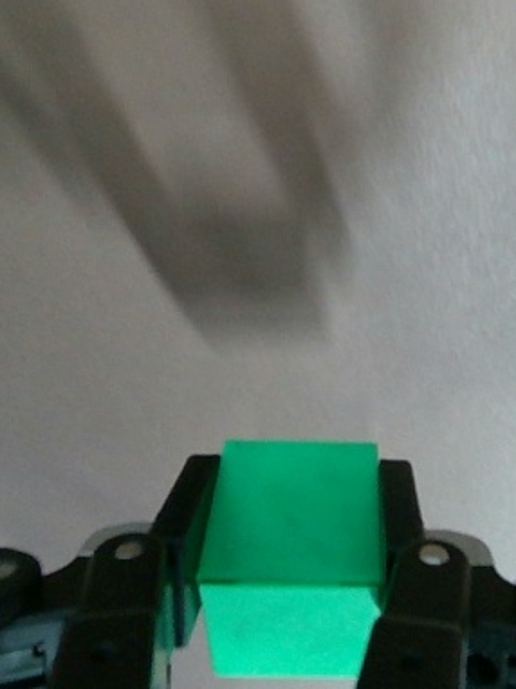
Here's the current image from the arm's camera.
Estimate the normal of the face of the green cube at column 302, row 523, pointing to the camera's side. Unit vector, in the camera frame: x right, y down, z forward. x=-0.05, y=-0.77, z=-0.63
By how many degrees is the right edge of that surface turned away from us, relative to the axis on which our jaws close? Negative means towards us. 2
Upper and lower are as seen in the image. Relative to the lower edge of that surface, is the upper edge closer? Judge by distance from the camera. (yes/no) No
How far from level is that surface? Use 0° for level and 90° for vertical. 86°
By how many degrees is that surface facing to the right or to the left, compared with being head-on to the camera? 1° left
